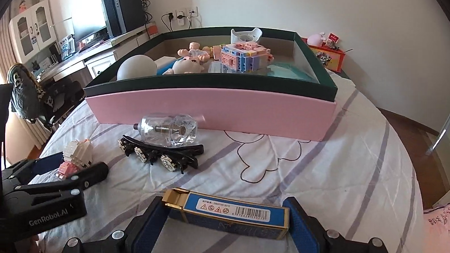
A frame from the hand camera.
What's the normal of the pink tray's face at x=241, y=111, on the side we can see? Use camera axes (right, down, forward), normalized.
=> x=-0.19, y=0.66, z=-0.73
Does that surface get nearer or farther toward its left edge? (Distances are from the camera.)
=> farther
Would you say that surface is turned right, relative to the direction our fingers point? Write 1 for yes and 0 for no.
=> 0
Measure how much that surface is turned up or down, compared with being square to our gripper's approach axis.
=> 36° down
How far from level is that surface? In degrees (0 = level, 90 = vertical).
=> 89°
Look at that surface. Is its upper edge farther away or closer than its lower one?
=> closer
